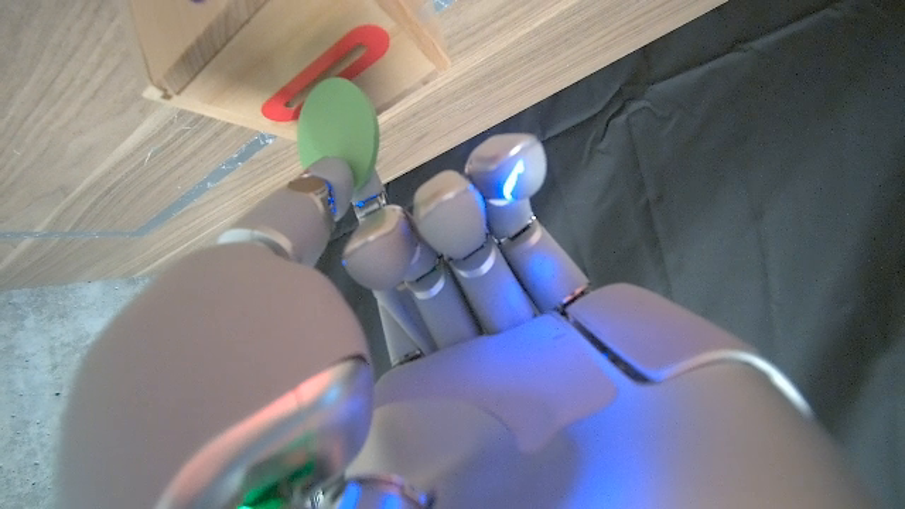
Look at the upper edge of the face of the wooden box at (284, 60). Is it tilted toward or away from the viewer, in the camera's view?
toward

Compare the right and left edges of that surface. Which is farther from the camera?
right

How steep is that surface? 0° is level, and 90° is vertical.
1°

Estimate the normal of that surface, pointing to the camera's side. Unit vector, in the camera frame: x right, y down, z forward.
[0.31, 0.95, -0.05]

